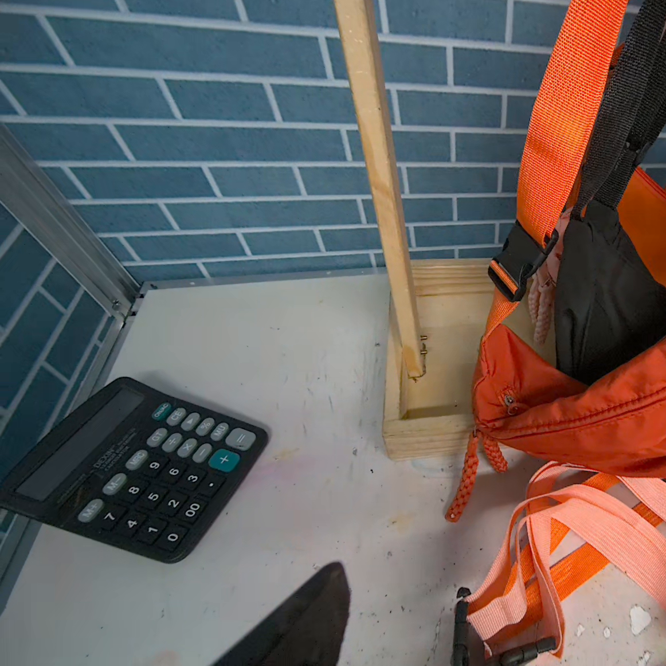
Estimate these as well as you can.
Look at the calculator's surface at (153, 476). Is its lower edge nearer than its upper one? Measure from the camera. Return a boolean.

True

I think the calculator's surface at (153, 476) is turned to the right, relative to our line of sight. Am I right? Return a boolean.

False

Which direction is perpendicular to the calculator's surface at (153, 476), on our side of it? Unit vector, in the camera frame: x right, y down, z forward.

x=-0.13, y=-0.63, z=-0.77

